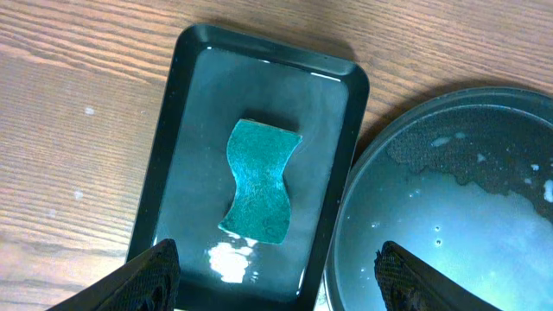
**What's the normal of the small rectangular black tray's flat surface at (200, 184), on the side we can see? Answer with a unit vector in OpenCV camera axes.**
x=0.03, y=0.03, z=-1.00

